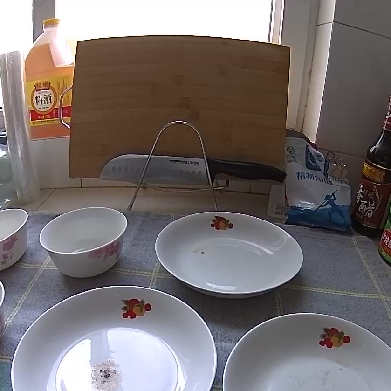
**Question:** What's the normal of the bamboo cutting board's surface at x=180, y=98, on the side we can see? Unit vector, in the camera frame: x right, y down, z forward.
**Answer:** (0.01, 0.10, -0.99)

